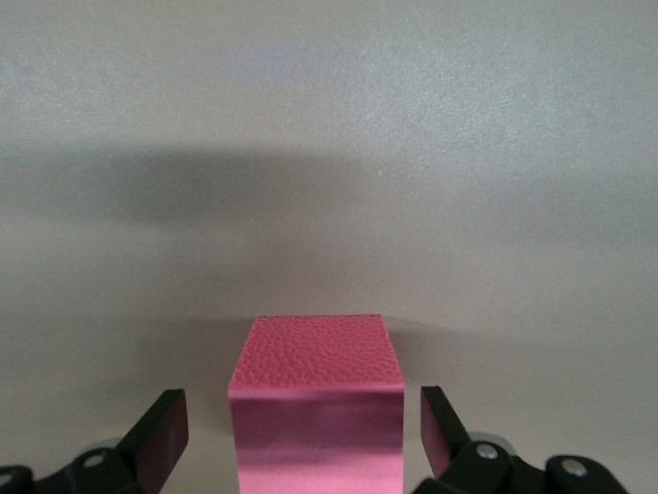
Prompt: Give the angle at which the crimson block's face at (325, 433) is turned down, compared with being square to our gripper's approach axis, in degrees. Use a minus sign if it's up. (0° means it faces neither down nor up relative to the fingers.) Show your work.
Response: Normal (right, down, forward): [0.01, 0.19, -0.98]
Fingers: [0.00, -0.11, 0.99]
Result: 5

